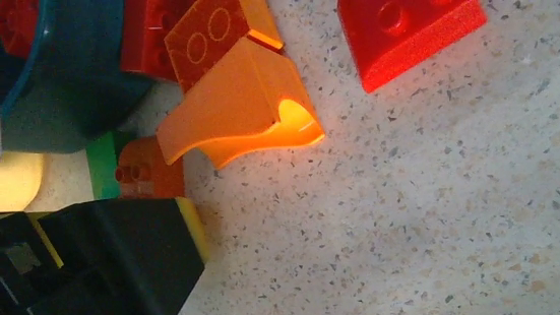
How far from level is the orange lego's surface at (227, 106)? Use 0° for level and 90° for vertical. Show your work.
Normal (right, down, forward): (-0.63, -0.08, -0.77)
Up: (-0.63, -0.09, -0.77)
Result: 1°.
